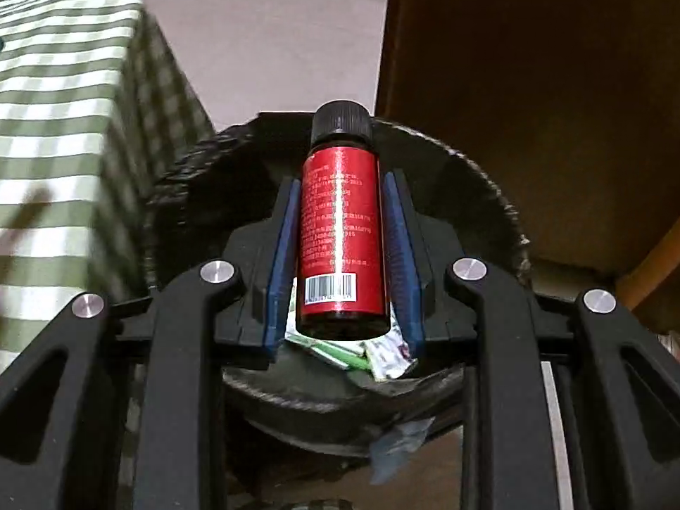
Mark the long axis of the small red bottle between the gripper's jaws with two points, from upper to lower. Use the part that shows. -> x=341, y=100 and x=340, y=340
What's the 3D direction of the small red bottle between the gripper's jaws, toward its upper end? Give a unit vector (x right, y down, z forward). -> [0.01, -0.91, 0.42]
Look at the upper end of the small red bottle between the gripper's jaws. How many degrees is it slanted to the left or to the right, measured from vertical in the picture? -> 0°
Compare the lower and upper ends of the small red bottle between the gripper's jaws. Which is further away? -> the upper end
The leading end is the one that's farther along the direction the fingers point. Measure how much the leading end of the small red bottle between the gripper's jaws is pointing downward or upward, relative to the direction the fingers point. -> 27° upward
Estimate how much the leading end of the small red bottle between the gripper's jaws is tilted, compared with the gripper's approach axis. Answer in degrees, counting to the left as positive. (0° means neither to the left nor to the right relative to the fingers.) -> 0
